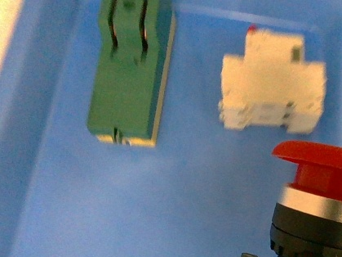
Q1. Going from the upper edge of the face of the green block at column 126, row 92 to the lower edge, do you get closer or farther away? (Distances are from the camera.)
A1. closer

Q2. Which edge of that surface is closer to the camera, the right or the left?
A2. right

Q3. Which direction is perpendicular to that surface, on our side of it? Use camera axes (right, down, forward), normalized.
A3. (-0.18, -0.38, -0.90)

